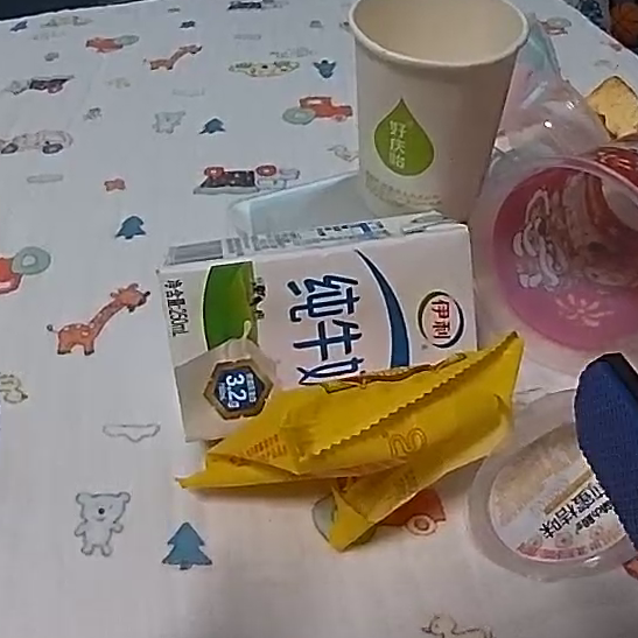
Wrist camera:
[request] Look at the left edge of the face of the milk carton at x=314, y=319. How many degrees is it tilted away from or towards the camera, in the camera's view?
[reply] 9 deg towards
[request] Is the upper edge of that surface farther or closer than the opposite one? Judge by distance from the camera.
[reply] closer
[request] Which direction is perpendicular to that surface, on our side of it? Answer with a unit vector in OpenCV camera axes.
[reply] (0.15, 0.30, -0.94)
